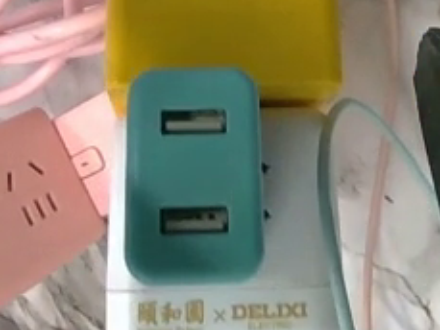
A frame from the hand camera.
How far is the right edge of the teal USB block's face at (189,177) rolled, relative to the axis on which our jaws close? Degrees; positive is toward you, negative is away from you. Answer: -2
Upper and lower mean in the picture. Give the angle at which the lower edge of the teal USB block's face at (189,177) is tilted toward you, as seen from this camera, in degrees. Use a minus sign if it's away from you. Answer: 2
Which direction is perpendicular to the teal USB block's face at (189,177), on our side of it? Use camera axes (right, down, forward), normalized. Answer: x=0.01, y=-0.06, z=-1.00
